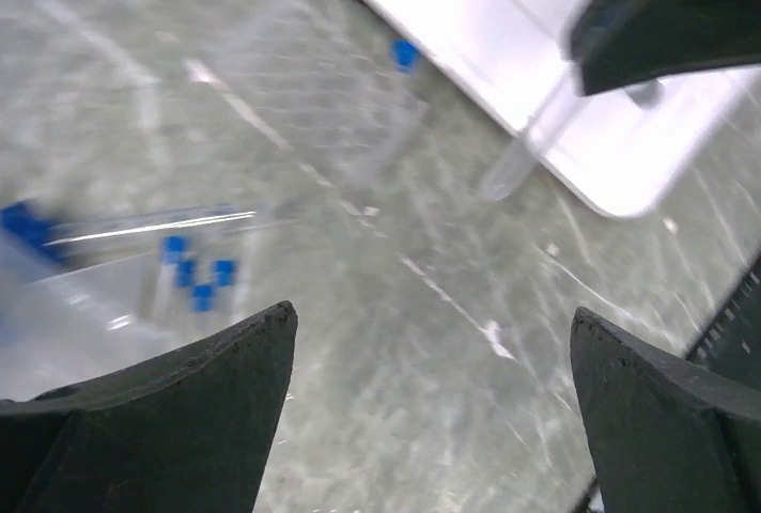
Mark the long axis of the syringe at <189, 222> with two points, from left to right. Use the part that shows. <46, 240> and <303, 208>
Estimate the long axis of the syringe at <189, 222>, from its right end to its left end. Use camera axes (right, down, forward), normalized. [-0.99, 0.14, -0.04]
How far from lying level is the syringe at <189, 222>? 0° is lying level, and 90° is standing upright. 0 deg
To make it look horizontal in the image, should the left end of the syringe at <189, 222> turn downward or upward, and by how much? turn it 7 deg up
